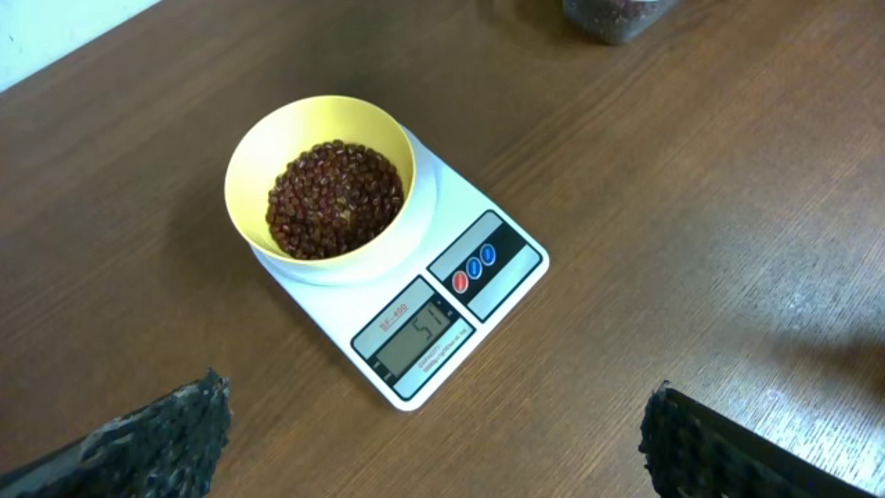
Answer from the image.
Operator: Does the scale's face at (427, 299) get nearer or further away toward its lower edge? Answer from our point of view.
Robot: nearer
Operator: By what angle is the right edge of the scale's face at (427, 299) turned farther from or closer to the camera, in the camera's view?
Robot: 2 deg farther
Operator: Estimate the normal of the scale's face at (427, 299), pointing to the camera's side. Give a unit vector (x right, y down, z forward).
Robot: x=0.06, y=-0.32, z=-0.94
